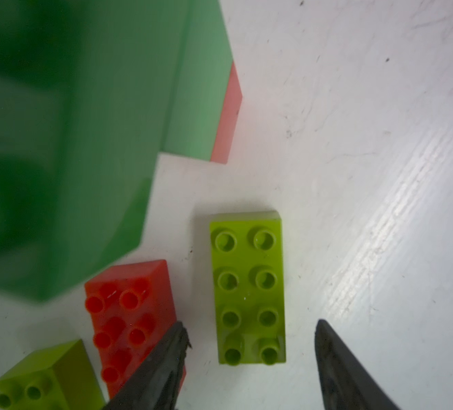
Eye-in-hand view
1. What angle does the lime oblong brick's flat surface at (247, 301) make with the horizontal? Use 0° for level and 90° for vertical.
1°.
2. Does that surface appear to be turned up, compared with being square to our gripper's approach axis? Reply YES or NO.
YES
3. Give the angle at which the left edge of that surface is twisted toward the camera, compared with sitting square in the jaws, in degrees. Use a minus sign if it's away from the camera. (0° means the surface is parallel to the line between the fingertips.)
-2
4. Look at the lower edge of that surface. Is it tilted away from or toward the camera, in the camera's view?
Away.
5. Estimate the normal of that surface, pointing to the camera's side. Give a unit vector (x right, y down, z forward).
(-0.15, 0.15, -0.98)
